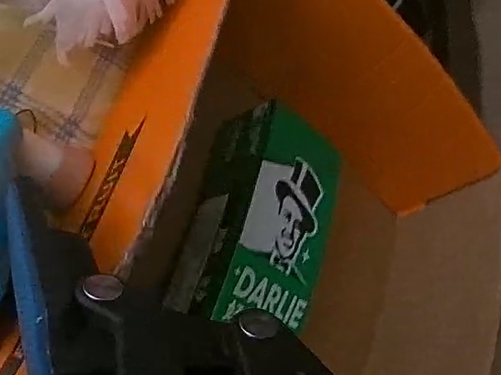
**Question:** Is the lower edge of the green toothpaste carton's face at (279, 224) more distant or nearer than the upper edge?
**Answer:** Nearer.

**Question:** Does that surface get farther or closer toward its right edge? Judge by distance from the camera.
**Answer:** Farther.

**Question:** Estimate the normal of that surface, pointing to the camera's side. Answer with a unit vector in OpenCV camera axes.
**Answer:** (0.70, -0.16, -0.69)

